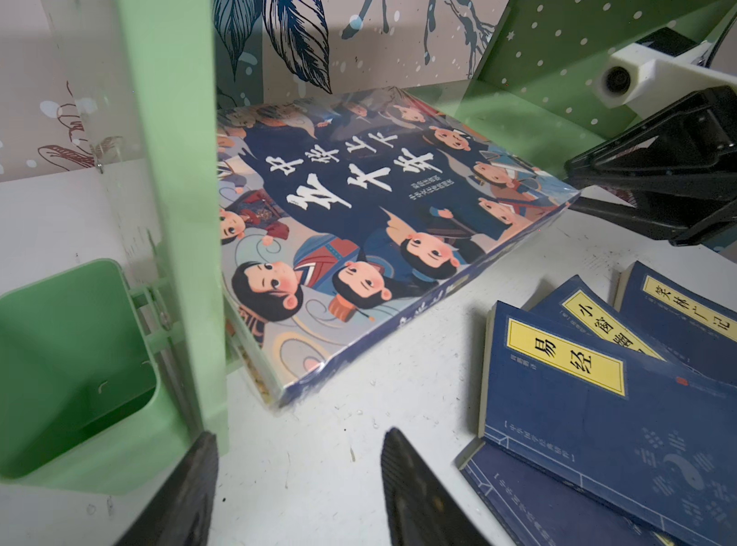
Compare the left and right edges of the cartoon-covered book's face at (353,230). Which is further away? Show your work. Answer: Normal (right, down, forward): (0.28, -0.66, -0.70)
Result: The right edge.
